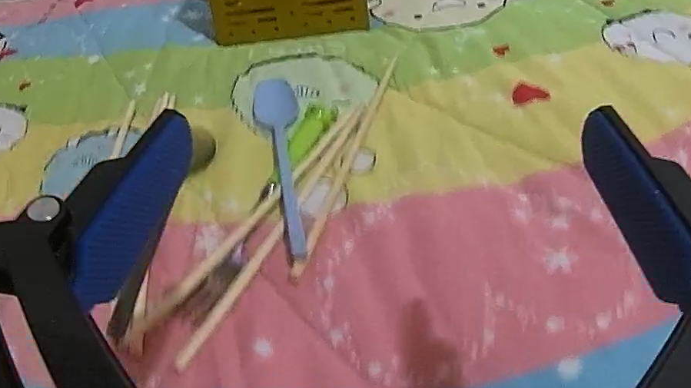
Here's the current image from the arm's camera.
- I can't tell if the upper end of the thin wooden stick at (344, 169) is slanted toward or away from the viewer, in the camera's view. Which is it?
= away
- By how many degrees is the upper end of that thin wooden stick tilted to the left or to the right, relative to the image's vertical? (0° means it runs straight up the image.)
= right by 25°
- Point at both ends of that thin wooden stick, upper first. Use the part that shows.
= (396, 54) and (292, 281)
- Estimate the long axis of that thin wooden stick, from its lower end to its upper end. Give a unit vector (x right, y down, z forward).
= (0.30, -0.71, 0.64)
